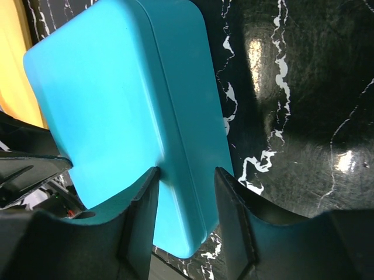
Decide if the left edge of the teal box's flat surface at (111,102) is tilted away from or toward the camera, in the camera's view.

away from the camera

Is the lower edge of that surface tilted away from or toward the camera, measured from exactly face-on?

away from the camera

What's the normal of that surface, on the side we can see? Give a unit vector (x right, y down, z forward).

[-0.61, 0.37, -0.70]

